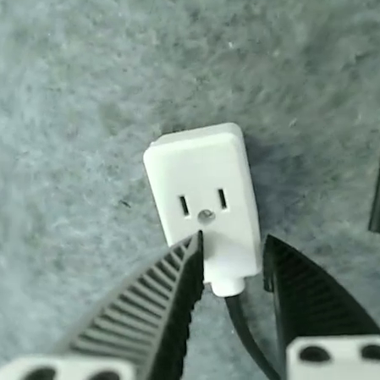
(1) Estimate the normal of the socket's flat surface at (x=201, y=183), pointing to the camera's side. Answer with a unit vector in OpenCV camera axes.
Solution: x=-0.15, y=0.41, z=-0.90
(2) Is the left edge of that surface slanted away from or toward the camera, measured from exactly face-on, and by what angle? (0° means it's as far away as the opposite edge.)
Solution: 8 deg away
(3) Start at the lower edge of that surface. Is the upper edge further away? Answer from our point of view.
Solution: nope
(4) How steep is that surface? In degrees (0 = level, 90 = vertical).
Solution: 5 deg
